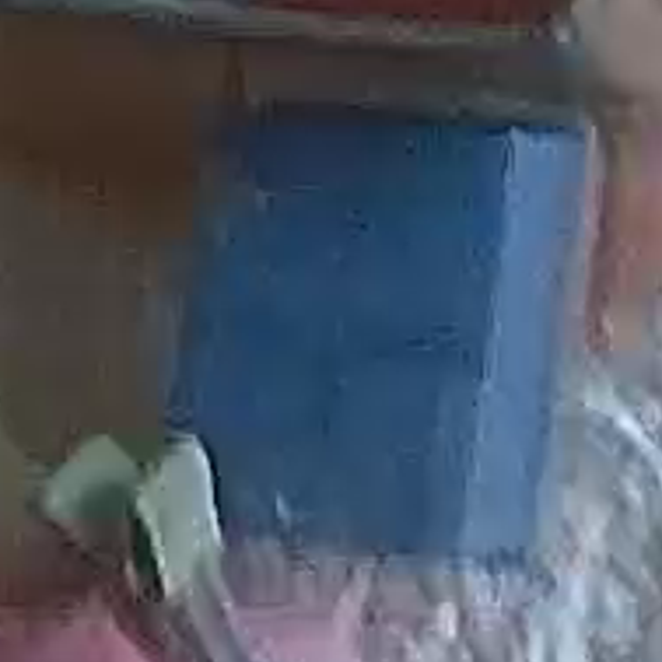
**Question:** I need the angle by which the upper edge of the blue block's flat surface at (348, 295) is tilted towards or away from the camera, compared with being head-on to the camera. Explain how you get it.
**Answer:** Normal (right, down, forward): [-0.31, 0.06, -0.95]
Result: Towards the camera by 3°.

